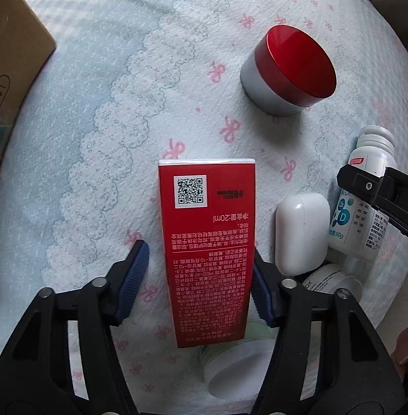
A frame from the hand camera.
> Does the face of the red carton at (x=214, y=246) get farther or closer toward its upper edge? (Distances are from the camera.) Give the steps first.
Normal (right, down, forward): x=0.14, y=0.18, z=-0.97
Result: Closer.
